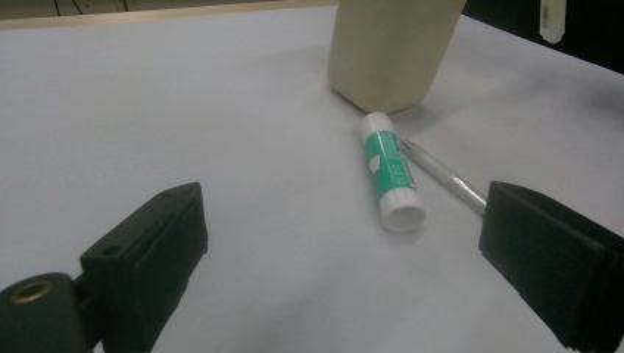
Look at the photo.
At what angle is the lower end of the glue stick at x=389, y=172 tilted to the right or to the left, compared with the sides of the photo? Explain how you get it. Ends: lower x=407, y=231; upper x=371, y=114
Result: 17° right
